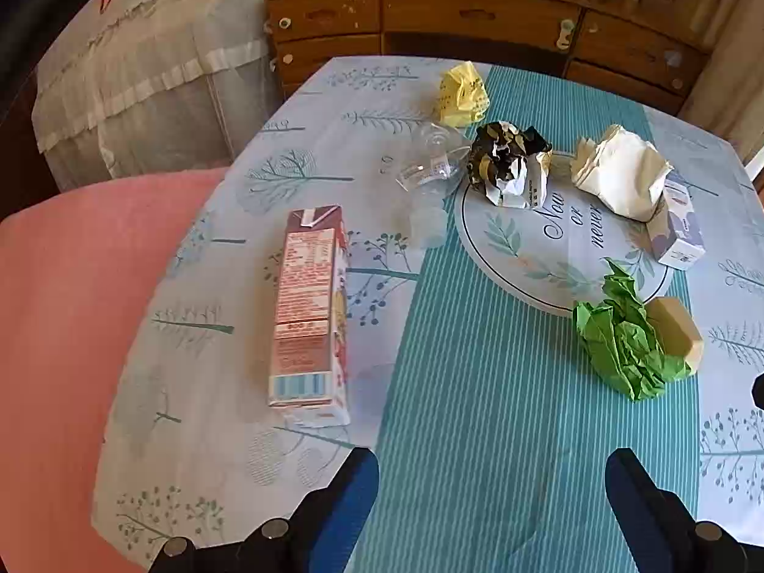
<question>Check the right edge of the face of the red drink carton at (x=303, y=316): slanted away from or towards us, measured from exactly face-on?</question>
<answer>towards</answer>
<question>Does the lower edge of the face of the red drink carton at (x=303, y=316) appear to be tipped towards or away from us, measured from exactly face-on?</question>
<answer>towards</answer>
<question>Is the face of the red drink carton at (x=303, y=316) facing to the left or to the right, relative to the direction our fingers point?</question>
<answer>right</answer>
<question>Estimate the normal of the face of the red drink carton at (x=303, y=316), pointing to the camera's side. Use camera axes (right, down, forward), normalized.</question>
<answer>[-0.08, -0.54, -0.84]</answer>
